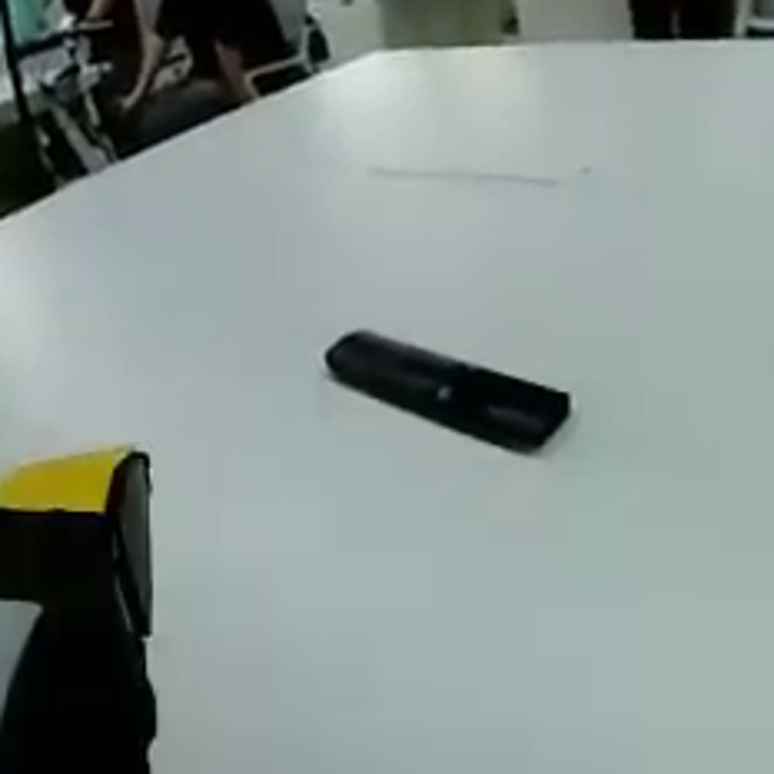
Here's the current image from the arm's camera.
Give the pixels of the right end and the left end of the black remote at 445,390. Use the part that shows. 564,428 and 329,347
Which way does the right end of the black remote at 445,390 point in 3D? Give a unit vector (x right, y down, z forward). x=0.74, y=0.28, z=-0.62
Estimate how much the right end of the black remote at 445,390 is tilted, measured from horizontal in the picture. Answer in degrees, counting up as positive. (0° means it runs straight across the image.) -19
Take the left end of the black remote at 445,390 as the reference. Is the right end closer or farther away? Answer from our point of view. Closer
